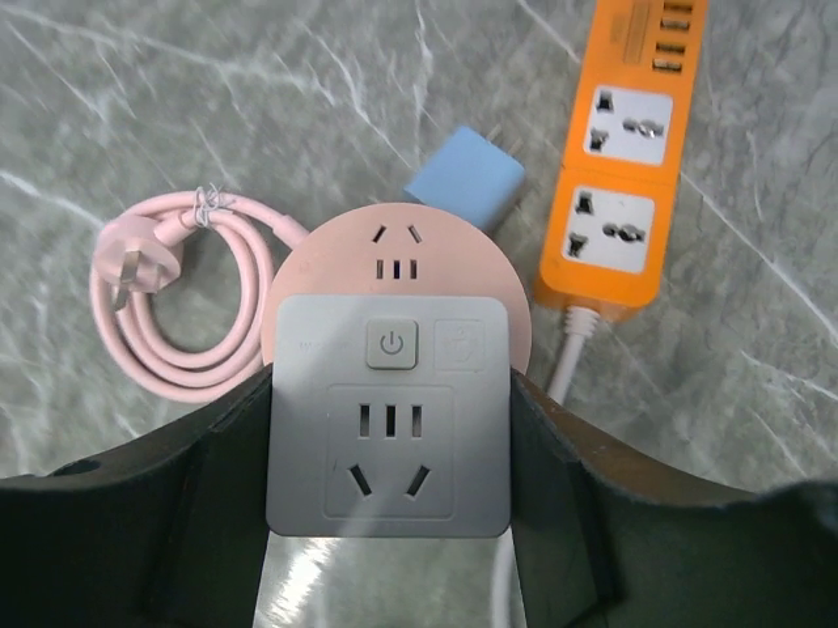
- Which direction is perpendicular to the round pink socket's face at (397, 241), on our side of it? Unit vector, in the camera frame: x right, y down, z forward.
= [-0.08, -0.33, -0.94]
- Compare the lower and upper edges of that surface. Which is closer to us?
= Lower.
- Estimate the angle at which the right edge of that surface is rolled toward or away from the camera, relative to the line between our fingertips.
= Toward by 4°.
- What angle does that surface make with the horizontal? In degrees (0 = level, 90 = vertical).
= 7°.
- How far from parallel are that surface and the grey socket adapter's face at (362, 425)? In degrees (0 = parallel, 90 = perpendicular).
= 9°.
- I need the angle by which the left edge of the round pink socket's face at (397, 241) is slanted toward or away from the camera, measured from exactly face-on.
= Away by 8°.
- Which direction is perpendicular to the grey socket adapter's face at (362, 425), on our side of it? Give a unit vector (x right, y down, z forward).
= [0.04, -0.23, -0.97]
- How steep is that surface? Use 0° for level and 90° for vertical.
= 8°.
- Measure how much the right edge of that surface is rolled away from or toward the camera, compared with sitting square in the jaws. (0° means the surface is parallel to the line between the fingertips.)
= Away by 2°.
